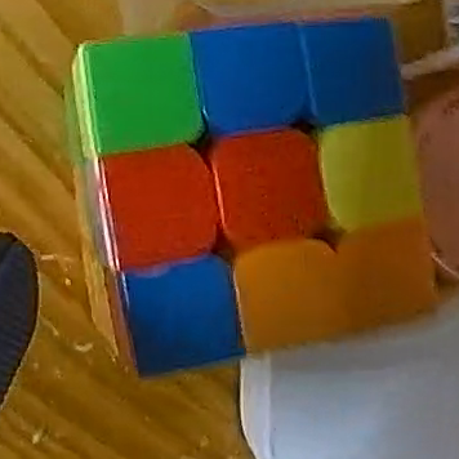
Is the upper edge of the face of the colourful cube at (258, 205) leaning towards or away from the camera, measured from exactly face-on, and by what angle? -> towards by 1°
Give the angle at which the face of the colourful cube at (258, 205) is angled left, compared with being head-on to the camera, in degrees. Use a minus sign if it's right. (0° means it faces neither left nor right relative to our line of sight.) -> -16
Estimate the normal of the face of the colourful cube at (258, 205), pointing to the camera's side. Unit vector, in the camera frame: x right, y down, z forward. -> (0.24, 0.05, -0.97)
